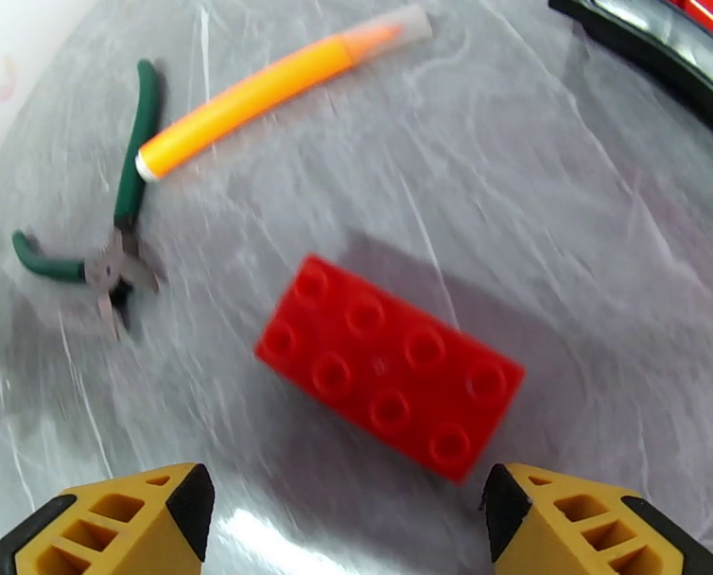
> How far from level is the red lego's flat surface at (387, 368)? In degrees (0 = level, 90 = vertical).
1 degree
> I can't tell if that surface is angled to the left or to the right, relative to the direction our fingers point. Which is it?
left
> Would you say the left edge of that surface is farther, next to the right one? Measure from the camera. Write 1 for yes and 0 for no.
1
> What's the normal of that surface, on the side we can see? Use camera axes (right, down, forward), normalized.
x=-0.26, y=-0.21, z=-0.94
